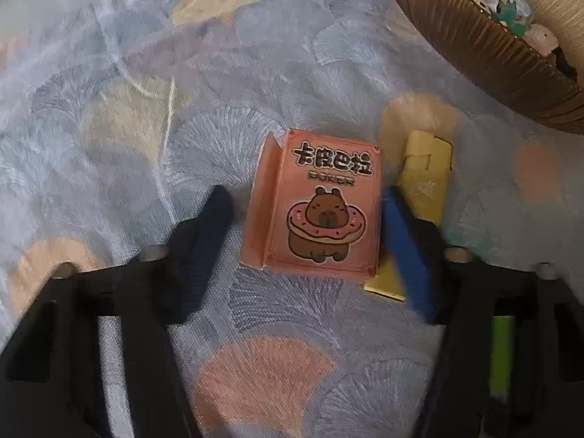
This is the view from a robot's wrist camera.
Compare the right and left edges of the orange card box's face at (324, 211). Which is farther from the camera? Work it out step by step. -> Normal (right, down, forward): (0.12, -0.24, -0.96)
Result: Right
